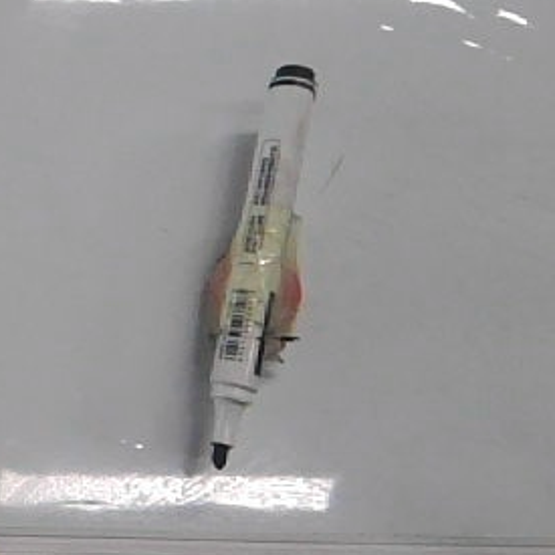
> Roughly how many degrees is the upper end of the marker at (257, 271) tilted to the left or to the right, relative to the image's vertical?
10 deg to the right.
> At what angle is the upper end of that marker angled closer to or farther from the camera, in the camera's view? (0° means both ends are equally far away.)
17 deg farther from the camera.
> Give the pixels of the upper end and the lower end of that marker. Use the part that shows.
(296, 65) and (221, 469)
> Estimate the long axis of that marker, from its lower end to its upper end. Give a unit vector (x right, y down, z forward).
x=0.16, y=-0.95, z=0.28
